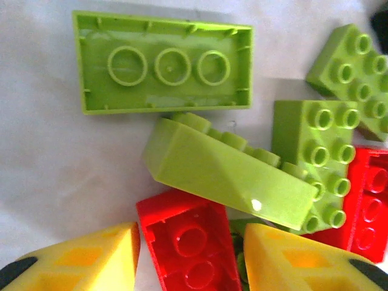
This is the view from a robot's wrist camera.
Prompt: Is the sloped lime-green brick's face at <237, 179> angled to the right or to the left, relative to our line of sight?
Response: right

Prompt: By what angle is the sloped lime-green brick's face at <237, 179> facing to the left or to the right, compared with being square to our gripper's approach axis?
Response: 20 degrees right

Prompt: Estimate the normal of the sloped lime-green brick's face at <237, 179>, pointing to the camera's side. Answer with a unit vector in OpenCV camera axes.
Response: x=0.33, y=0.18, z=-0.92

